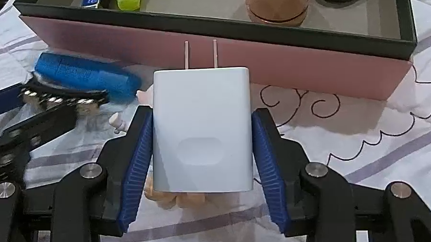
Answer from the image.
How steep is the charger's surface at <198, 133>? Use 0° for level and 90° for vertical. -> 17 degrees
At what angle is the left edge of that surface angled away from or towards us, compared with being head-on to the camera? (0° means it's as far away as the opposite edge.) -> 6 degrees away from us
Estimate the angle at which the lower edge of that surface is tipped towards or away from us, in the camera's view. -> 1 degree towards us
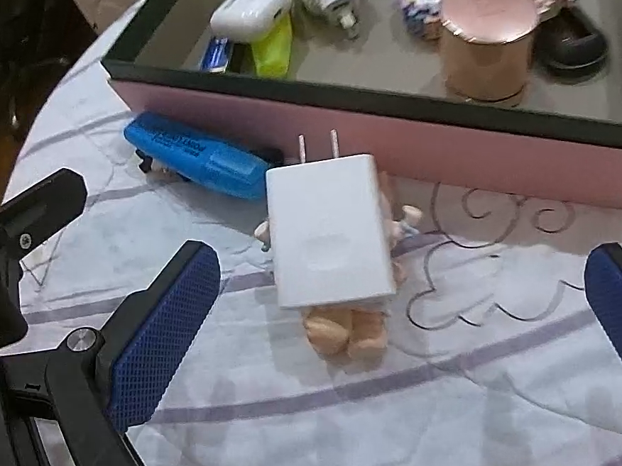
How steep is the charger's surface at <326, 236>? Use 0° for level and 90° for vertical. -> 9 degrees
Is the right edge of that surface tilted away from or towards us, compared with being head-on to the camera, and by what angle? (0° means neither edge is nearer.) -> 13 degrees towards us
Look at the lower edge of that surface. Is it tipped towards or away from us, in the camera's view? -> Towards us
